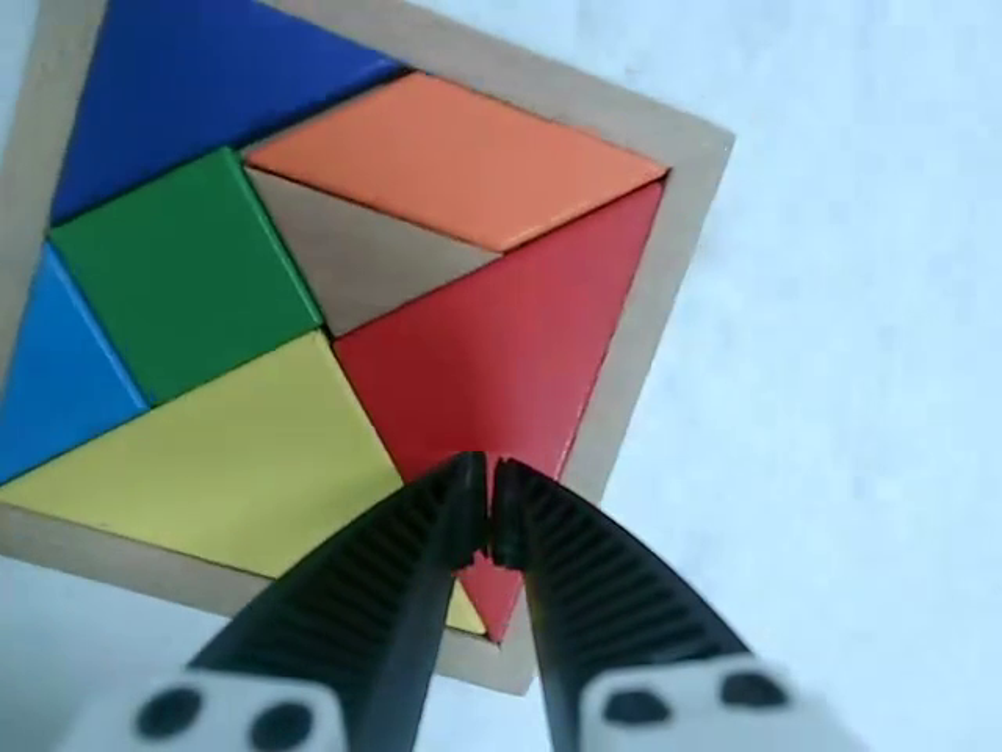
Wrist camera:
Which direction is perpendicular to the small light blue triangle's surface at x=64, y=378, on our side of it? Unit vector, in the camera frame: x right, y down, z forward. [0.04, 0.19, -0.98]
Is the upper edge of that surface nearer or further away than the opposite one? nearer
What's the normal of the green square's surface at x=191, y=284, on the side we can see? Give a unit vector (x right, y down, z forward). [0.06, 0.20, -0.98]
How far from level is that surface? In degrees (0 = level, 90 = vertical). 3°
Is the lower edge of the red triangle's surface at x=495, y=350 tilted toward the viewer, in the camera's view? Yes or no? no
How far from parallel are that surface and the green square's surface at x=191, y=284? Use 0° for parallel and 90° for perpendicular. 1°
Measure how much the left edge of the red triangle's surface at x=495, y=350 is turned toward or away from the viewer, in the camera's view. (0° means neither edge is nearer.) toward the viewer by 4°
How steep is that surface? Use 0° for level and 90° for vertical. 3°
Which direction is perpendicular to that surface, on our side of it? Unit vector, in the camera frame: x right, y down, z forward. [0.07, 0.20, -0.98]
